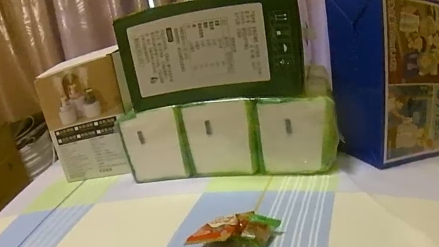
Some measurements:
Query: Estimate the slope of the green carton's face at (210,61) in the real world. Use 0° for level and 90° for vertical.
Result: 89°
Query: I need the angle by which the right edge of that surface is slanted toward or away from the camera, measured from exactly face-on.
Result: toward by 15°
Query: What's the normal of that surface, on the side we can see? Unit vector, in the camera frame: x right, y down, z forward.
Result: [-0.23, 0.29, -0.93]
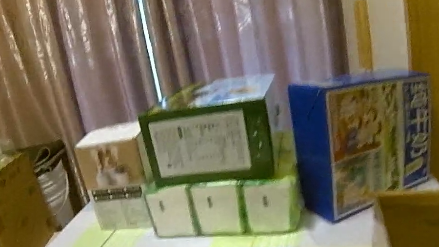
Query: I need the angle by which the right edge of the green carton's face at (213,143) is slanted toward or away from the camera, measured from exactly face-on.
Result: toward by 13°
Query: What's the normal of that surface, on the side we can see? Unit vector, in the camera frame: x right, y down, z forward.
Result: [-0.20, 0.25, -0.95]
